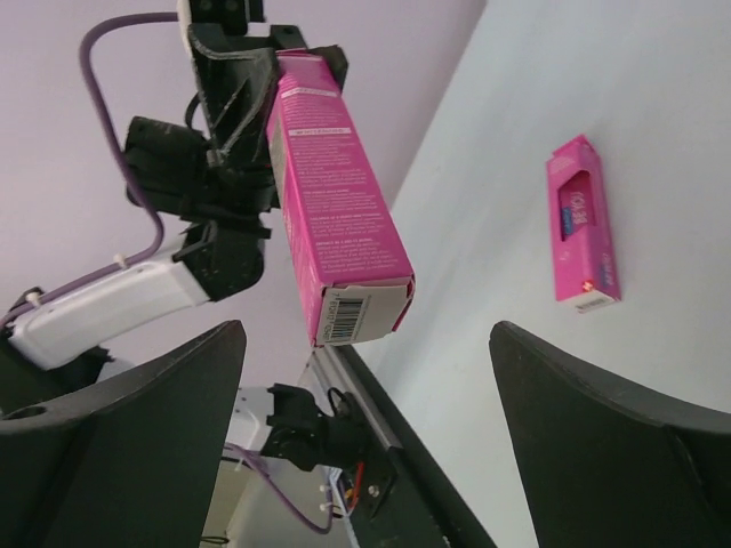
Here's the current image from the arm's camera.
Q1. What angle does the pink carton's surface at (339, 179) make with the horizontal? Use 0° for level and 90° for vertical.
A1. 65°

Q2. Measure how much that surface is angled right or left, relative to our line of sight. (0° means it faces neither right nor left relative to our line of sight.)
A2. 6° right

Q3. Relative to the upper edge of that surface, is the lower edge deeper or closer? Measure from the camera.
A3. closer

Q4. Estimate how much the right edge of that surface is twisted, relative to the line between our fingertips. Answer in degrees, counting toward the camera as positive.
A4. -7

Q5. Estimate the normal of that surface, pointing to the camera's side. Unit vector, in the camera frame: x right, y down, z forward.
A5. (0.11, -0.60, -0.79)

